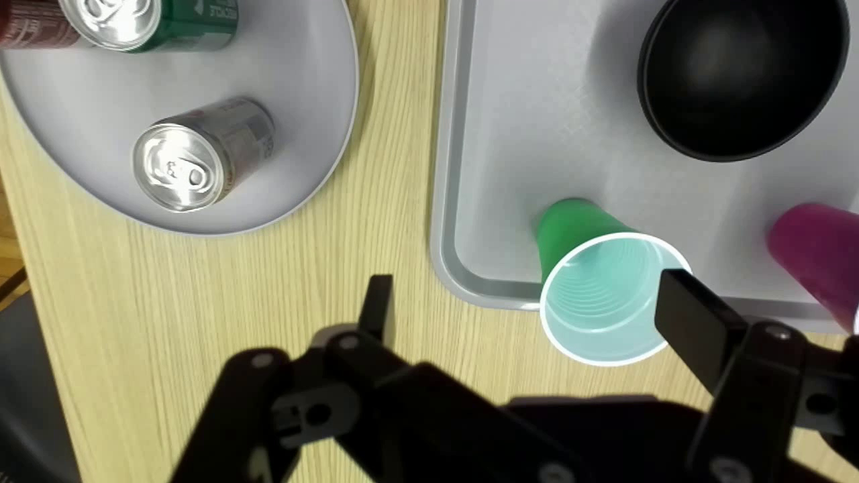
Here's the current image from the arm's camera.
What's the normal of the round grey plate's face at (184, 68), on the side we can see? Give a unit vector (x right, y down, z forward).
(-0.03, 0.34, -0.94)
